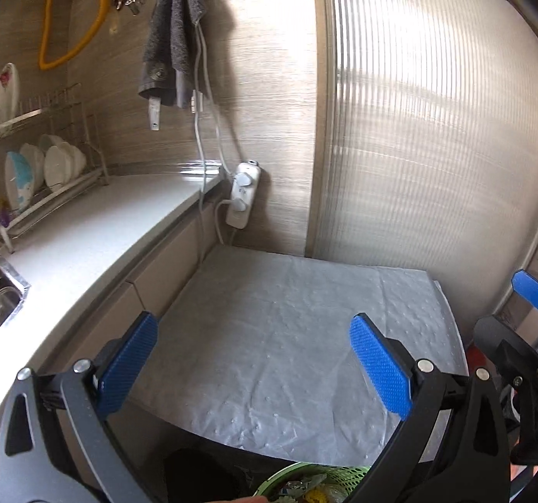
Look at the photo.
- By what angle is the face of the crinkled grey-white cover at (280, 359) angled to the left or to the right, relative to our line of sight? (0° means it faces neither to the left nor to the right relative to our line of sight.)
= 4 degrees right
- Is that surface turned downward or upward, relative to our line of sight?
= up
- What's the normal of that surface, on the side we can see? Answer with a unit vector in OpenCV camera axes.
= [0.02, -0.81, -0.58]
